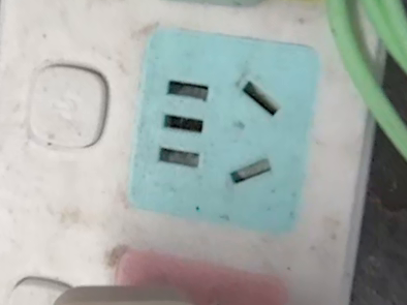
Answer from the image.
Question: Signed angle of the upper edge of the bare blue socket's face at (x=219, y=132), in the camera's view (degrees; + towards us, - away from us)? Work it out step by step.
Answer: Normal (right, down, forward): [-0.11, 0.08, -0.99]
Result: 3

